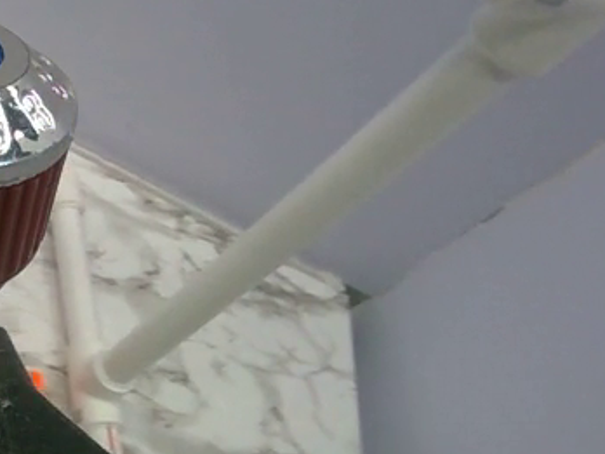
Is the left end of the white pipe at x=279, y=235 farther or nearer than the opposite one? farther
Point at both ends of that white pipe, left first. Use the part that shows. x=102, y=383 and x=489, y=58
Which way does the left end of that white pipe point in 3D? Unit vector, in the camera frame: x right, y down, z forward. (-0.62, 0.56, 0.55)
